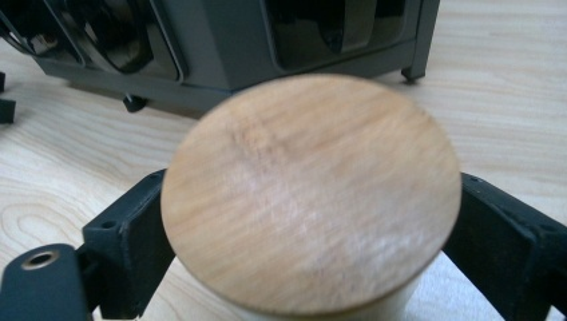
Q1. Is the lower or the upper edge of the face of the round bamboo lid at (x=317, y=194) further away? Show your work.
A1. Normal (right, down, forward): [-0.14, -0.63, -0.76]
Result: Upper.

